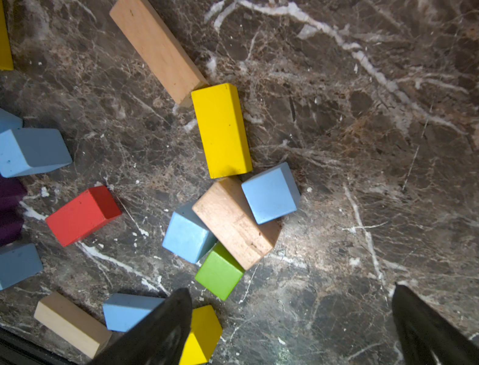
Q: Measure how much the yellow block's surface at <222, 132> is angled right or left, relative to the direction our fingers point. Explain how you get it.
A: Normal (right, down, forward): (-0.36, 0.21, -0.91)
Fingers: (0.23, -0.45, 0.86)
Result: 7° left
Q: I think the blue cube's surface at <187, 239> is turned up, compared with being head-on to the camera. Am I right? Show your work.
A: Normal (right, down, forward): (-0.36, 0.20, -0.91)
Result: no
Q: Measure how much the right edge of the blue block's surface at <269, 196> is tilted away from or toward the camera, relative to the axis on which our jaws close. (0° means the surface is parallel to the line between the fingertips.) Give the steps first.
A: Normal (right, down, forward): (-0.35, 0.22, -0.91)
Line between the fingertips: (0.97, 0.01, -0.25)
Result: 6° toward the camera
